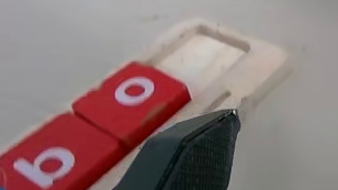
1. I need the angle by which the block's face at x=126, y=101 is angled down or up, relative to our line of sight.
up by 46 deg
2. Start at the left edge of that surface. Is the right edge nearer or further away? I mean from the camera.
nearer
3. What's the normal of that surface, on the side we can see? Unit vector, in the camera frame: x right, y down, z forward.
(-0.23, -0.70, -0.67)
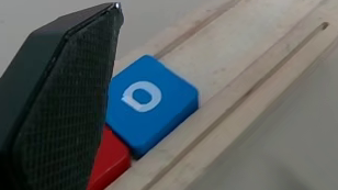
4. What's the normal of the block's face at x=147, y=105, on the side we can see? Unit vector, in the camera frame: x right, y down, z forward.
(-0.07, -0.60, -0.80)
